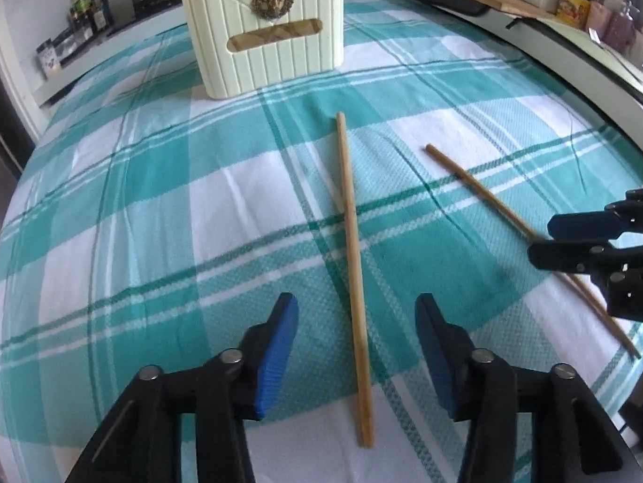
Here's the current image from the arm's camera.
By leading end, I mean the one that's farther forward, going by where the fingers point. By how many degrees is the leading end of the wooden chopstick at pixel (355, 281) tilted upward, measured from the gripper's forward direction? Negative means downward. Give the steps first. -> Ends: upper (341, 112); lower (370, 447)
Axis, lower to upper (right, down, forward): (-0.01, -0.85, 0.52)
Fingers: (0.10, -0.31, 0.94)
Result: 40
